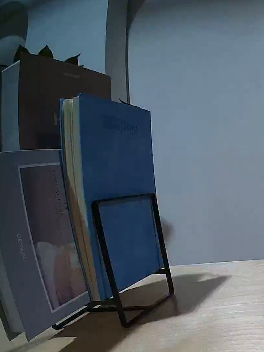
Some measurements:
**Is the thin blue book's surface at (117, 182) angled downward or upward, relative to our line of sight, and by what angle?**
5 deg up

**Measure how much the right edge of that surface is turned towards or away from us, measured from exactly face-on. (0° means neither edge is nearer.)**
46 deg away

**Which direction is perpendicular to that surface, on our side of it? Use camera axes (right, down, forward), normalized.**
(0.75, -0.06, -0.66)

